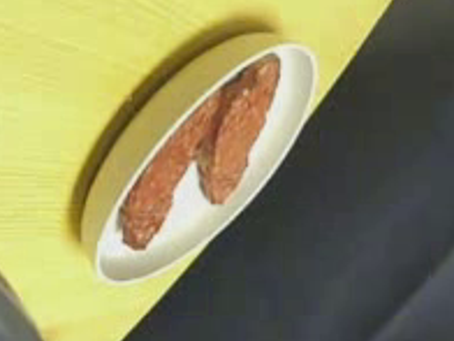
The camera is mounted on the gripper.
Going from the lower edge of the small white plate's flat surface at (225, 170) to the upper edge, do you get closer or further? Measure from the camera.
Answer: Closer
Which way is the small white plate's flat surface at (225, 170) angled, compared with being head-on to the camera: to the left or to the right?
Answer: To the right
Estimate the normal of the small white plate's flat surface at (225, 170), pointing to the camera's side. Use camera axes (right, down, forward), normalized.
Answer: x=0.74, y=0.58, z=-0.34
